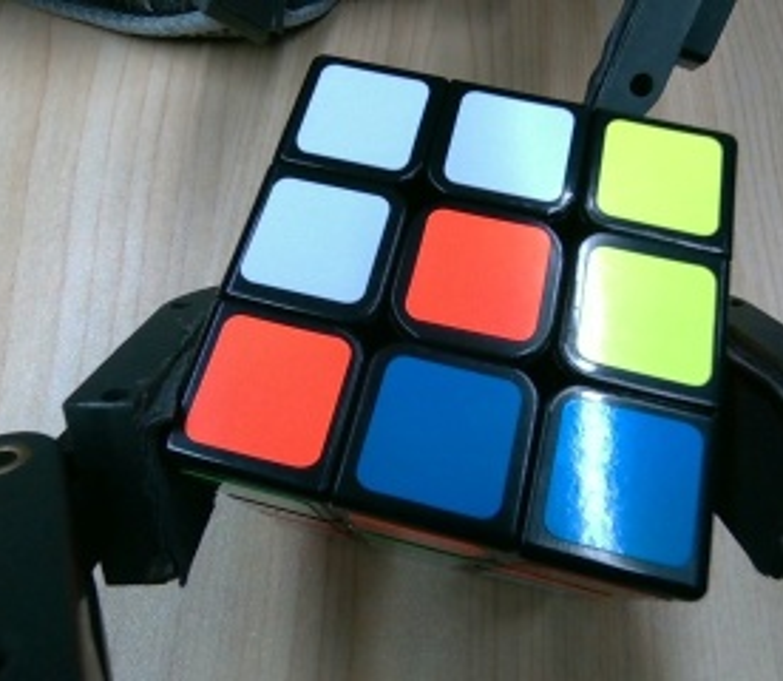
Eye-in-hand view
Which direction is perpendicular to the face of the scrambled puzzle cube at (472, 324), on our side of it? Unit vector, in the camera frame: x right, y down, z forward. [-0.04, -0.36, -0.93]
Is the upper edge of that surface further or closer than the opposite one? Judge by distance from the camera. further
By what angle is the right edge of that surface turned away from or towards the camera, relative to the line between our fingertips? 1° towards
